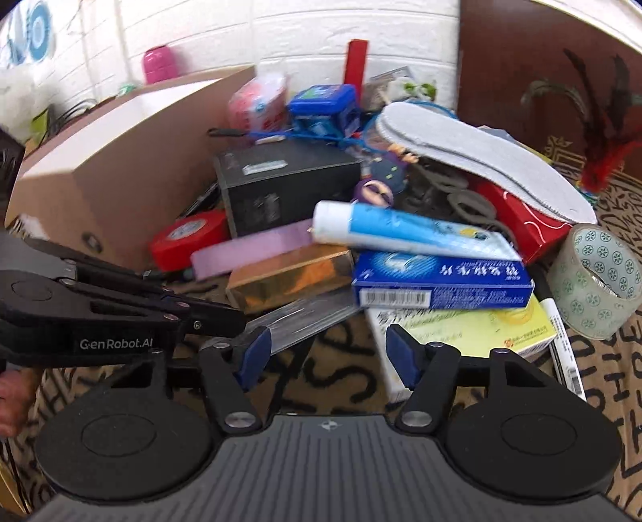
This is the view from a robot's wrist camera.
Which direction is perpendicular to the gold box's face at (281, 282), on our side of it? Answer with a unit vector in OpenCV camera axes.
(0.14, 0.40, -0.90)

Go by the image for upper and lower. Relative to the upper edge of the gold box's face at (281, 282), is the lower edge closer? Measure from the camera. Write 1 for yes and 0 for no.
0

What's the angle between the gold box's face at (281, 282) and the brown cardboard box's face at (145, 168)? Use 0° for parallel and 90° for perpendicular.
66 degrees

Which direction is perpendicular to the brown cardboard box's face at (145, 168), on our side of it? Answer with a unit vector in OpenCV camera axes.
(0.96, 0.16, -0.23)

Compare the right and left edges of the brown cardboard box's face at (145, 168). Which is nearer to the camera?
the left edge

